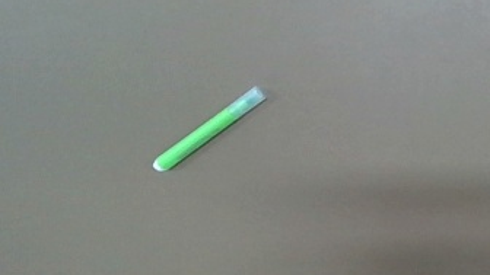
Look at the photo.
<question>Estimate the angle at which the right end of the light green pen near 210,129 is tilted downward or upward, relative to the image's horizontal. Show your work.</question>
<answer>Ends: right 262,92; left 155,169
Result: 36° up.</answer>
